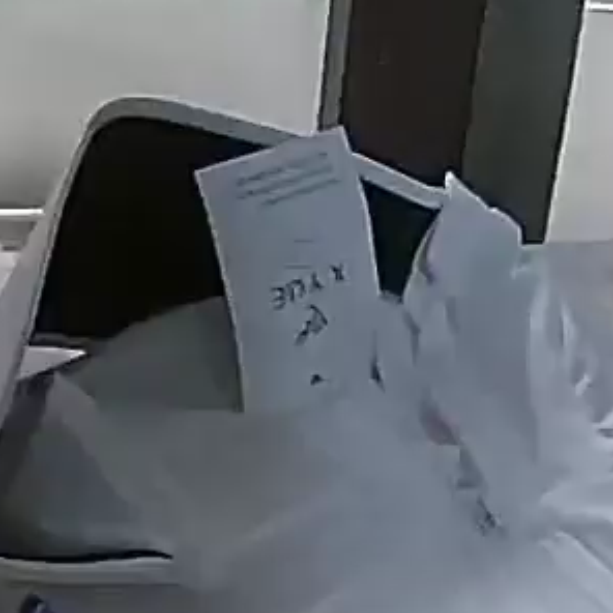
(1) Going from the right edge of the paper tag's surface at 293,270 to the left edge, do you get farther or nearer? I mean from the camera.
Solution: Nearer.
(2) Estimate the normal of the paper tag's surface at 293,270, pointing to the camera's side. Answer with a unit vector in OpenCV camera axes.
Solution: x=0.60, y=0.01, z=-0.80
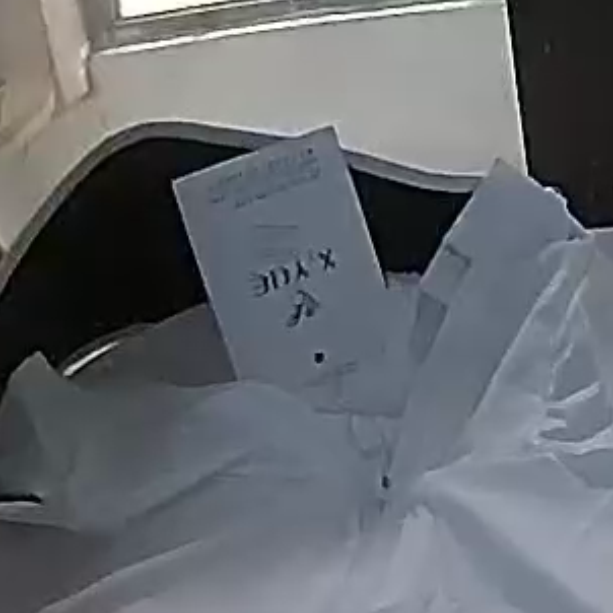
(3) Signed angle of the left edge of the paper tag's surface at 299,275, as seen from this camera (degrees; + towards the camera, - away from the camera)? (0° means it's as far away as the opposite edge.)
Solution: 2
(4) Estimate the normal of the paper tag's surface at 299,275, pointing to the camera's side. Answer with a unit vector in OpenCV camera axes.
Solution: x=0.04, y=0.03, z=-1.00
